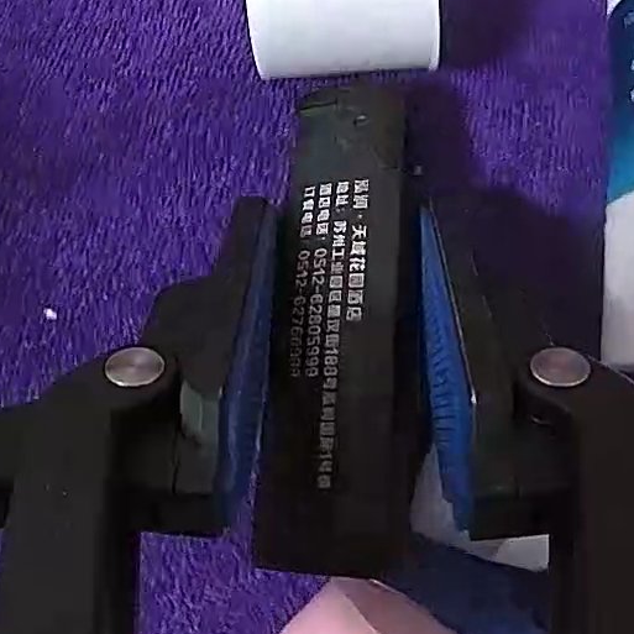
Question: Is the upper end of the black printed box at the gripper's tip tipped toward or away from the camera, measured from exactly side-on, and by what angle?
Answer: Away from the camera by 9 degrees

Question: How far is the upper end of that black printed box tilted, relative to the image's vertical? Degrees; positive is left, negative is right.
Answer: -2

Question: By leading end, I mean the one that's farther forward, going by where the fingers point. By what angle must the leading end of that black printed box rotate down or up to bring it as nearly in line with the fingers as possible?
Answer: Turn it down by 44 degrees

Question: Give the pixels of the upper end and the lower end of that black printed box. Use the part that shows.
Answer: (352,84) and (337,576)

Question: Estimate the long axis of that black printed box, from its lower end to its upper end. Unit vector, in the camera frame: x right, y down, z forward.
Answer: (0.04, -0.99, 0.15)

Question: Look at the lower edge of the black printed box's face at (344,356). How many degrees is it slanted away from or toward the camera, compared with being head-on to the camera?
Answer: Toward the camera by 7 degrees

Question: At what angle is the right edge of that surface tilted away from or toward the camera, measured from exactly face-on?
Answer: Toward the camera by 10 degrees

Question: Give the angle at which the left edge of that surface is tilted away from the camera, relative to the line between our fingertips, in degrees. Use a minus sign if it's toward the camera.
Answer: 10

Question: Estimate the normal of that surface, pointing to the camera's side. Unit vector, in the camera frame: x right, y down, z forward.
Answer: (-0.21, -0.17, -0.96)

